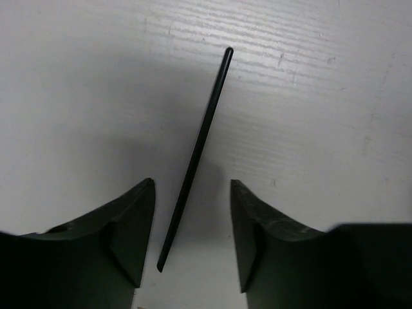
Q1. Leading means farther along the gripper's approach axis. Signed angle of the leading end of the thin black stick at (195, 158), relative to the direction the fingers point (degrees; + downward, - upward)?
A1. -58

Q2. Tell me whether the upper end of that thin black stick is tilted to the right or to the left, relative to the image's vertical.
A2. Right.

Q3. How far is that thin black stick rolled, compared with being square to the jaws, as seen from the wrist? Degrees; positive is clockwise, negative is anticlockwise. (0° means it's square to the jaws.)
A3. 20

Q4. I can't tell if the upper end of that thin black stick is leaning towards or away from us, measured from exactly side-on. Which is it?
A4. Towards.

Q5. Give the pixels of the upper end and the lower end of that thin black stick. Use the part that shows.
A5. (230, 47) and (159, 271)

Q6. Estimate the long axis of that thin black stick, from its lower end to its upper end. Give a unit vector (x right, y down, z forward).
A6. x=0.30, y=-0.91, z=-0.30

